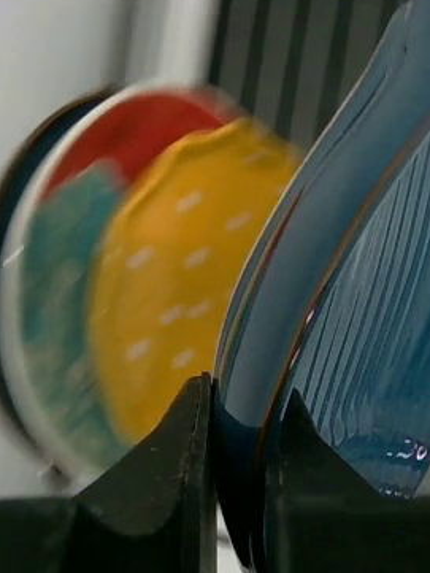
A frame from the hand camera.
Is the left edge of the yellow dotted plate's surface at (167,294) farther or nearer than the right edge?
nearer
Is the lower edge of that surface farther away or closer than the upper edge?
farther away
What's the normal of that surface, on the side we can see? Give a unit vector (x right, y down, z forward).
(0.77, 0.12, -0.63)
